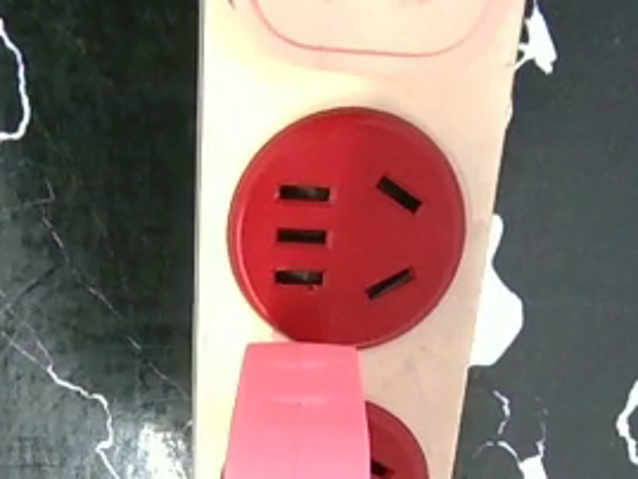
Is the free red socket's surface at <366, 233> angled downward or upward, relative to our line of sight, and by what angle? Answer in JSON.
{"direction": "down", "degrees": 15}

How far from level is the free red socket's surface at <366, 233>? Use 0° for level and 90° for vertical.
3°

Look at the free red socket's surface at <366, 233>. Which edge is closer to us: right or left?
left

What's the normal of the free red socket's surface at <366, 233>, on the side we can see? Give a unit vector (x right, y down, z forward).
x=0.10, y=0.26, z=-0.96

